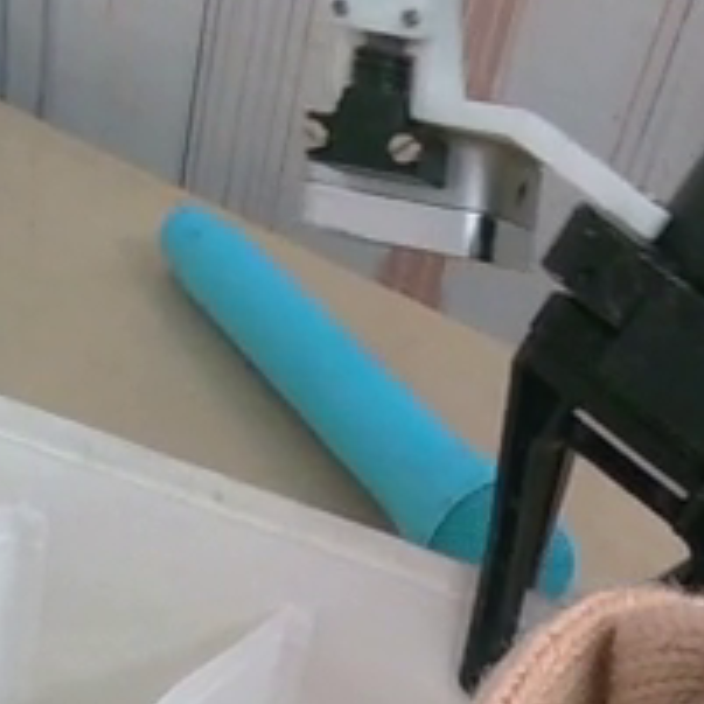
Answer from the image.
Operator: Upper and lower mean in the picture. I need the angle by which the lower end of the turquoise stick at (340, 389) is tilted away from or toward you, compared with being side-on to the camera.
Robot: 49 deg toward
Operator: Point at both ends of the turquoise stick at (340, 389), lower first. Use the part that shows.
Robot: (492, 548) and (171, 213)
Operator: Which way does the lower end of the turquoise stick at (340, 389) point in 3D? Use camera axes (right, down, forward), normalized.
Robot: (0.47, 0.47, -0.75)
